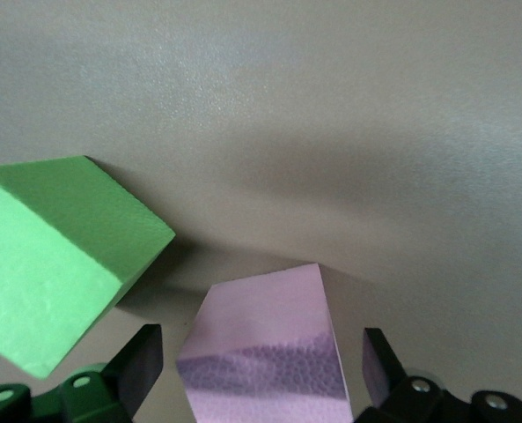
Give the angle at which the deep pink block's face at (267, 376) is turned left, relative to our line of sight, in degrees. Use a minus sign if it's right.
6
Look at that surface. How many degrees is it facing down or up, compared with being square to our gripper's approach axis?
8° down
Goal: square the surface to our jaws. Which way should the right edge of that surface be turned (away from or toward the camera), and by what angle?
turn it 2° away from the camera
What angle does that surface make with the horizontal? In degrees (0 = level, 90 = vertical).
2°
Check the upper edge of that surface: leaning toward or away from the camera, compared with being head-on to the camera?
toward
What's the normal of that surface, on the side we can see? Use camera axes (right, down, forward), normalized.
(-0.10, 0.21, -0.97)
